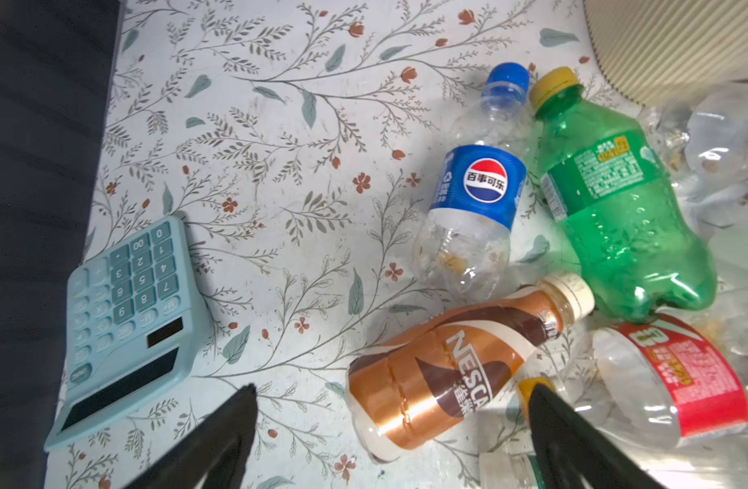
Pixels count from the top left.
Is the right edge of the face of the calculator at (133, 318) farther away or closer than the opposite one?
closer
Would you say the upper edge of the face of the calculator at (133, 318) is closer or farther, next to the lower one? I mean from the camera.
farther
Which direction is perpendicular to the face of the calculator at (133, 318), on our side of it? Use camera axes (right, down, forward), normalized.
(-0.24, -0.30, -0.92)
